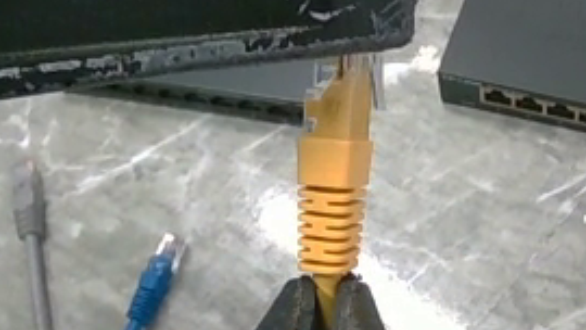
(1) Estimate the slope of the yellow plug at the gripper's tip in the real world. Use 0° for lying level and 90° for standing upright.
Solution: 30°
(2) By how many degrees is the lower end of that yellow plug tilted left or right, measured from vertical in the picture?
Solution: Left by 5°
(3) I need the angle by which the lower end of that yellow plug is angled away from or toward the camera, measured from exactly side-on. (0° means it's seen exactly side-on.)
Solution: Away from the camera by 5°
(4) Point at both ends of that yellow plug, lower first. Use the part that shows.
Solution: [319, 325] and [344, 53]
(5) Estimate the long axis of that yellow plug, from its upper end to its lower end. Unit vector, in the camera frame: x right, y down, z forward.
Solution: (-0.09, 0.99, 0.07)
